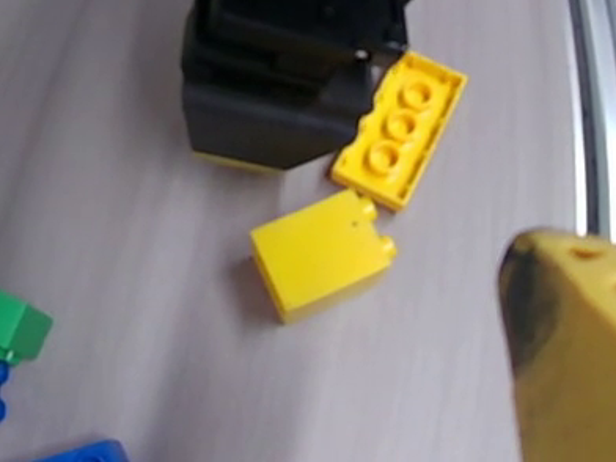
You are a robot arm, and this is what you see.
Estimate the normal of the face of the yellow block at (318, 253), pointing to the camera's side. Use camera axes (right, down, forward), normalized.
x=0.06, y=-0.30, z=-0.95

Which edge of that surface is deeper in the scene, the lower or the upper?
The upper edge

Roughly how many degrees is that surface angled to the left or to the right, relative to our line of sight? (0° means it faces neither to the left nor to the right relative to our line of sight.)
4 degrees to the right

